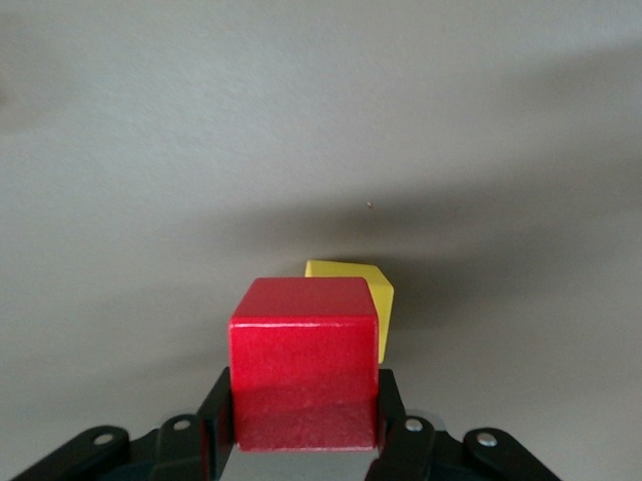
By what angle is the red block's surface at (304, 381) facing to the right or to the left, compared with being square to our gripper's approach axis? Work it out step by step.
Normal (right, down, forward): [-0.01, 0.13, -0.99]
Fingers: [0.03, -0.09, 1.00]
Result: Right by 1°
